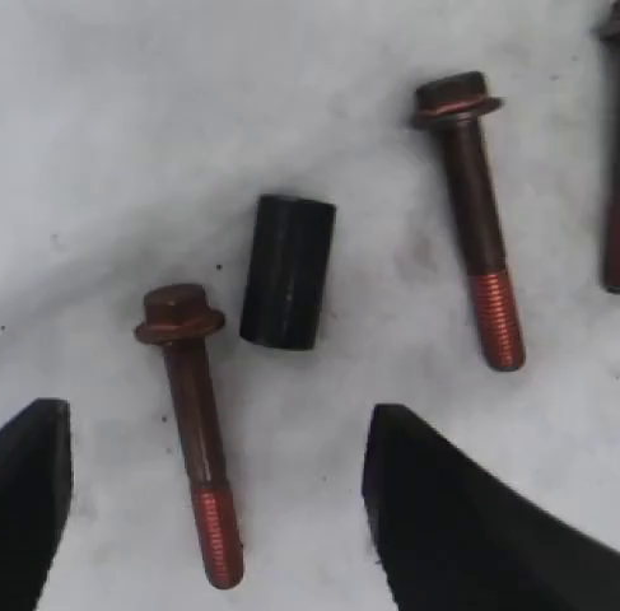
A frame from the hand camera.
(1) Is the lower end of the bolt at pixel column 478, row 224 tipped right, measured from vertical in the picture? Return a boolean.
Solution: true
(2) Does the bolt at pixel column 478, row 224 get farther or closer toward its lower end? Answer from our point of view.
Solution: farther
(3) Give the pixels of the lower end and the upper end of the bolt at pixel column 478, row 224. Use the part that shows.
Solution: column 507, row 371 and column 449, row 76
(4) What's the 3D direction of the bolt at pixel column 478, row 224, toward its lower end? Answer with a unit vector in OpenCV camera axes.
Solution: [0.24, 0.92, 0.31]
